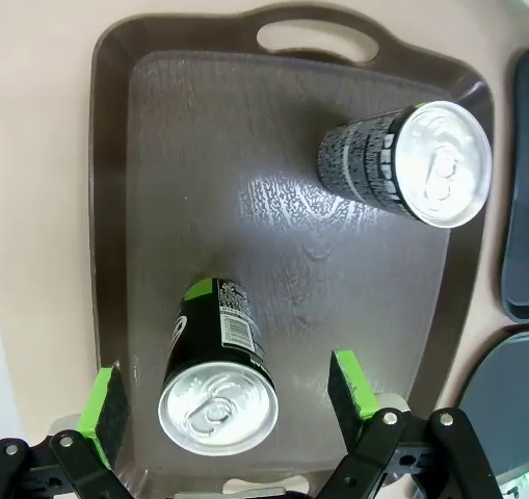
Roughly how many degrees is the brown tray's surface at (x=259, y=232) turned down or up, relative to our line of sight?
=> 12° down
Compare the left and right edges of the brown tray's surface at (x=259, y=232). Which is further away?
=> right
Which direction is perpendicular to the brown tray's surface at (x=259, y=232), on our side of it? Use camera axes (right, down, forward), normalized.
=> (0.16, 0.25, -0.95)
